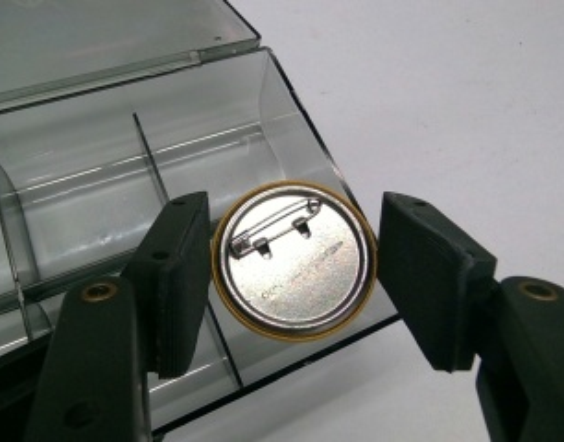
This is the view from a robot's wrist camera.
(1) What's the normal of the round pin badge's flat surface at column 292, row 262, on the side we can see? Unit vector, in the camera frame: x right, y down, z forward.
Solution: x=0.11, y=-0.17, z=-0.98
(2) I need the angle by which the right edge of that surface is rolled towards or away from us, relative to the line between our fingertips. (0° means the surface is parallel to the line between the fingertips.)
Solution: 4 deg away
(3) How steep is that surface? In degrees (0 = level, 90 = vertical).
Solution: 14 deg
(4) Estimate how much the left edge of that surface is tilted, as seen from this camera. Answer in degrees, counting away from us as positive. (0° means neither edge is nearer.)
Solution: -8
